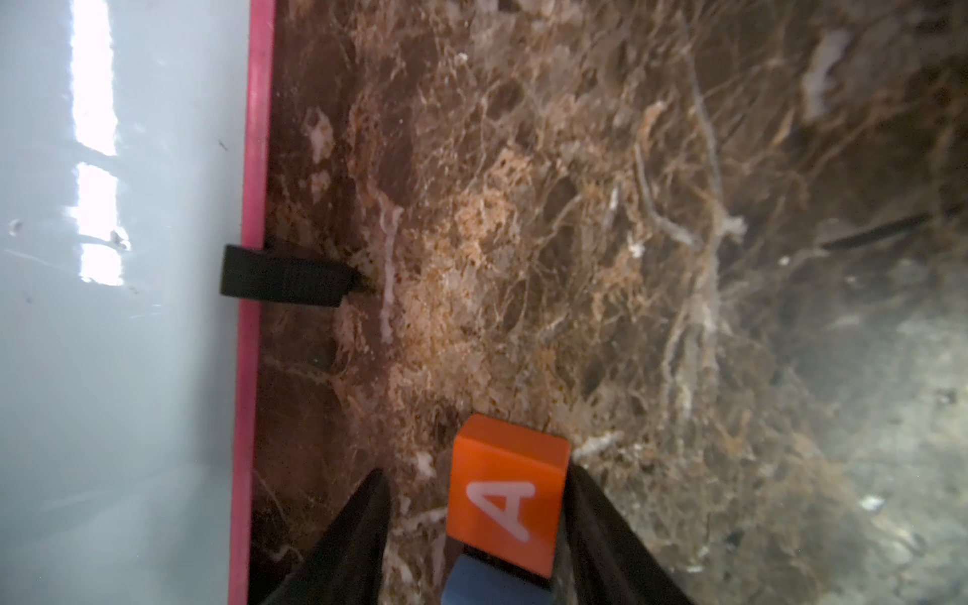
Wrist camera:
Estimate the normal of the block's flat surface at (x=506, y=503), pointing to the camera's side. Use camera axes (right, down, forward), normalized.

[-0.34, 0.14, -0.93]

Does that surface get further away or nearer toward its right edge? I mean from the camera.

nearer

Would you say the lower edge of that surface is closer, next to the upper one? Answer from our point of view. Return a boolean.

false

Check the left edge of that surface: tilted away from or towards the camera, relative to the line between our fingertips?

away

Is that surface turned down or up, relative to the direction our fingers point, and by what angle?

up by 19 deg

